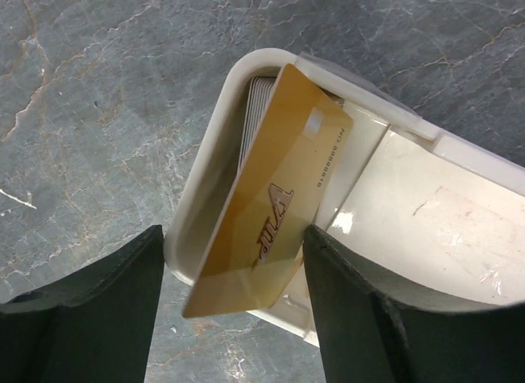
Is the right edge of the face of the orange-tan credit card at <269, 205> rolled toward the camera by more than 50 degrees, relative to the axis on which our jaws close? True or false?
false

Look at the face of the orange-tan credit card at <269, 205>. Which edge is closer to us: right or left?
the left edge

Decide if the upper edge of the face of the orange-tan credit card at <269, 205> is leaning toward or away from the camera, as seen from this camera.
toward the camera

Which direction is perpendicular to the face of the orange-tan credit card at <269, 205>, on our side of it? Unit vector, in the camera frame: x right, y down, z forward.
[0.71, 0.35, -0.62]

